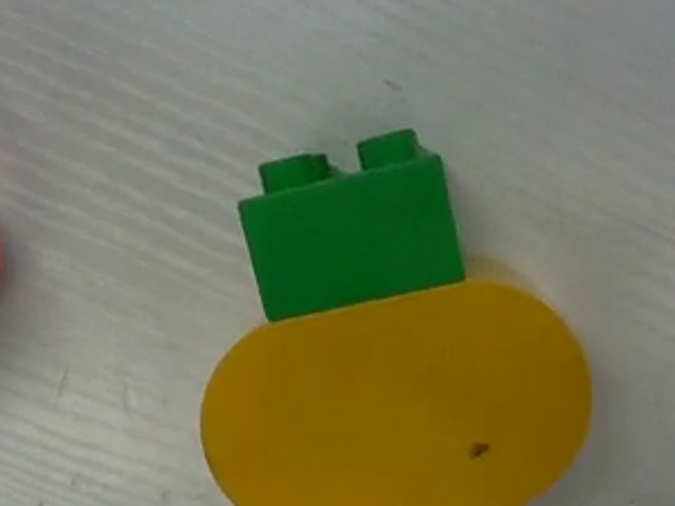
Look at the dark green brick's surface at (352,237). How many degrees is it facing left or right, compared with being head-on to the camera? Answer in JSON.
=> {"direction": "left", "degrees": 4}
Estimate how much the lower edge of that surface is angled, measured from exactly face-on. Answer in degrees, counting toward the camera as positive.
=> -5
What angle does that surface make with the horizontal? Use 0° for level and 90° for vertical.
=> 1°
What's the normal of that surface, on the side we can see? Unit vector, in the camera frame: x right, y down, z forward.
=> x=-0.09, y=0.10, z=-0.99
